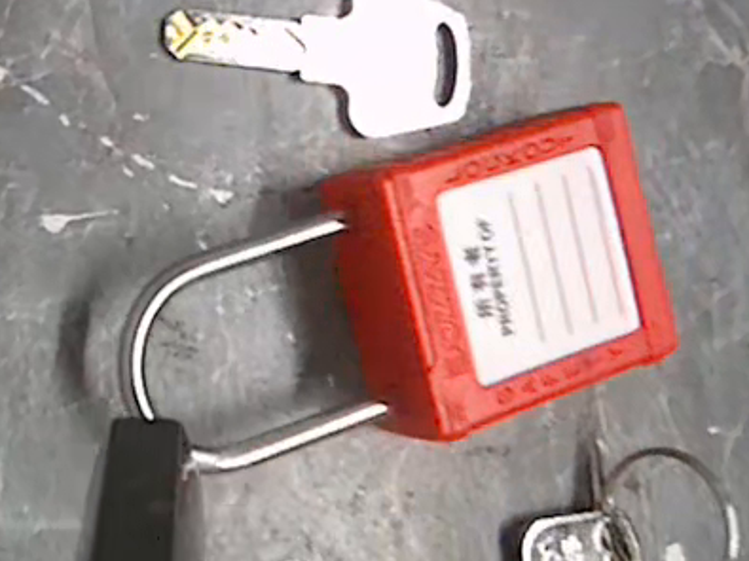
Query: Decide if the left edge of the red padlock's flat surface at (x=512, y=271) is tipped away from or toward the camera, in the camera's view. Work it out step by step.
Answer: Normal (right, down, forward): [0.49, -0.01, -0.87]
Result: toward the camera
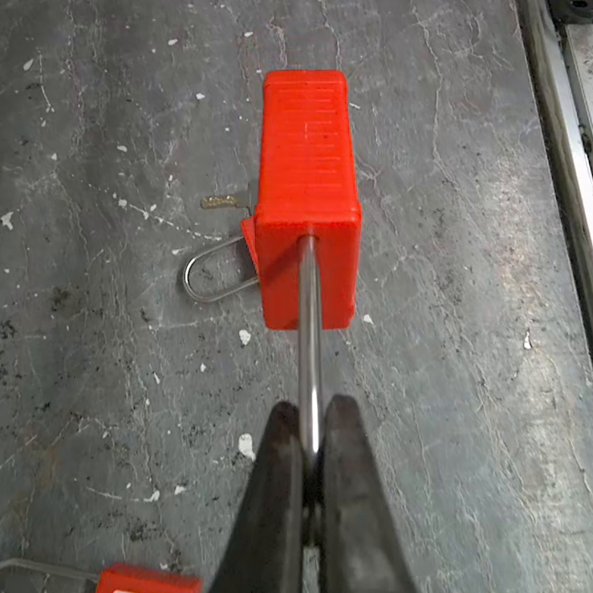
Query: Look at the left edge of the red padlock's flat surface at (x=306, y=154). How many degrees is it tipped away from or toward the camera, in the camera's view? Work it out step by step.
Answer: Normal (right, down, forward): [-0.08, -0.46, -0.89]
Result: 5° away from the camera
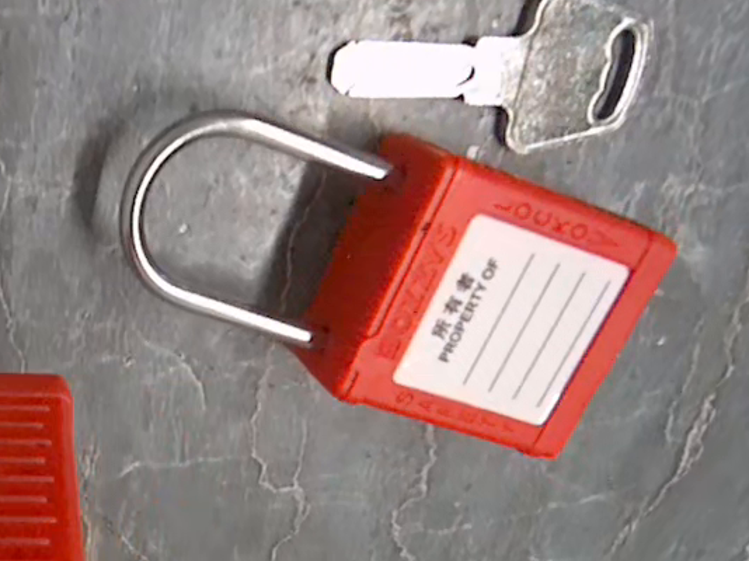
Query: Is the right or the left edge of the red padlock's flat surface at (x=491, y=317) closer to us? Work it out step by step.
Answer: Normal (right, down, forward): [0.44, 0.33, -0.83]
Result: the left edge
